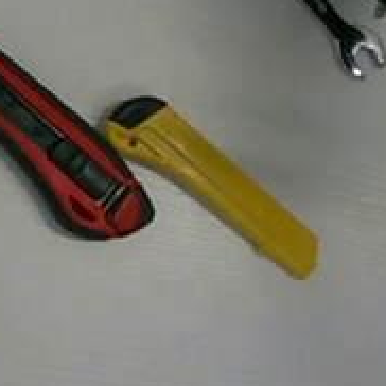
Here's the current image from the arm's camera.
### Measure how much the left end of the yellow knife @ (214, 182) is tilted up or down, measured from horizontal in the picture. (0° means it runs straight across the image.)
Up by 38°

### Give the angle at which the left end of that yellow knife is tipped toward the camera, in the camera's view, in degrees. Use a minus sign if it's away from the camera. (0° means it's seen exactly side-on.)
21

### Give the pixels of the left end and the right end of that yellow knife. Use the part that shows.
(117, 105) and (318, 263)

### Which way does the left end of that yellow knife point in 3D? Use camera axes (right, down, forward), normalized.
x=-0.76, y=-0.56, z=-0.33

